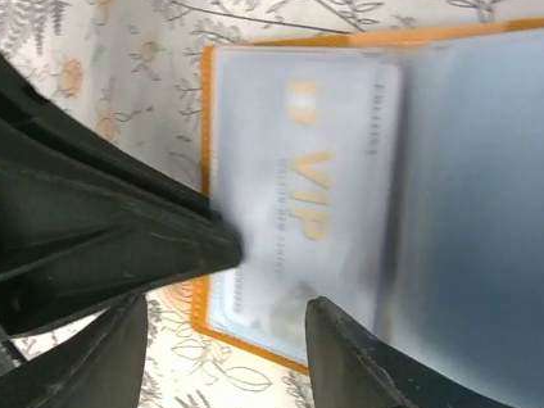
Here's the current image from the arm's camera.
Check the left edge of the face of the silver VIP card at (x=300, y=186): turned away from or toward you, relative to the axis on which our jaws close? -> Away
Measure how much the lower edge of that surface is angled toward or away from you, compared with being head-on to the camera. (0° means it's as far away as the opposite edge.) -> 3° away
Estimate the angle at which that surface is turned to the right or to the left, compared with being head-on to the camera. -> 33° left
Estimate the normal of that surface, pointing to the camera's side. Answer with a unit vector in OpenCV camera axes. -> [-0.59, 0.06, -0.81]
